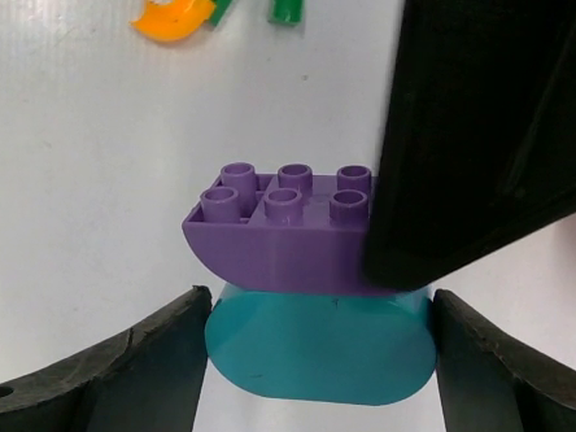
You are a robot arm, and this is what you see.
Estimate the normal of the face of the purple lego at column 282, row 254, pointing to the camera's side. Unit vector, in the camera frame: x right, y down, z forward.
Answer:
[-0.22, 0.44, -0.87]
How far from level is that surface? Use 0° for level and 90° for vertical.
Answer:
27 deg
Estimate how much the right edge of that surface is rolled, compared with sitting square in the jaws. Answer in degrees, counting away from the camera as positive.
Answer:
-7
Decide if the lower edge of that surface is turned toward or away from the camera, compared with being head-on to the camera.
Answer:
away from the camera
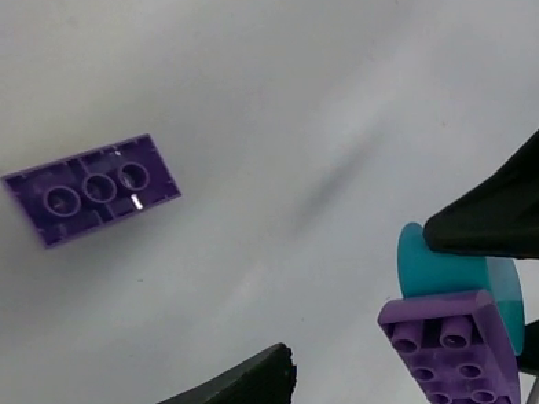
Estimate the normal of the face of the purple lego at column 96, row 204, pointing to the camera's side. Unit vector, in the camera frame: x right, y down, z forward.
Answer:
[0.51, -0.21, -0.83]
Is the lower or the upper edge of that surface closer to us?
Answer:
the lower edge
